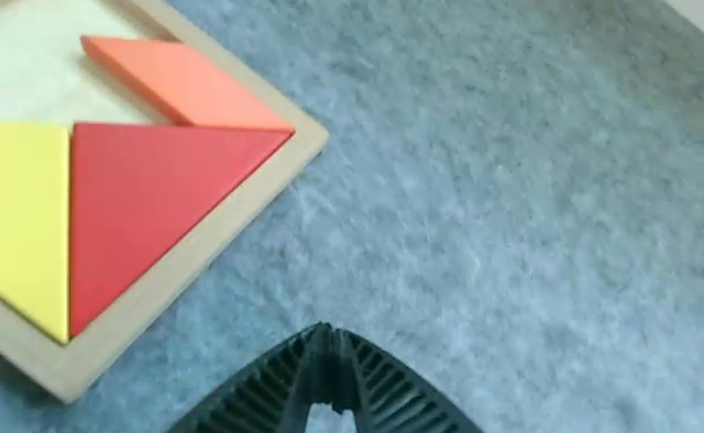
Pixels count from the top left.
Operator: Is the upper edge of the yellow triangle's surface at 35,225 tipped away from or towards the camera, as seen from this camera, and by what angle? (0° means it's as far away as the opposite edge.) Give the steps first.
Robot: Normal (right, down, forward): [0.33, -0.44, -0.84]
Result: Away from the camera by 25 degrees
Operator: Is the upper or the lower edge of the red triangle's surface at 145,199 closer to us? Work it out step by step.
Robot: Normal (right, down, forward): [0.35, -0.43, -0.83]
Result: The lower edge
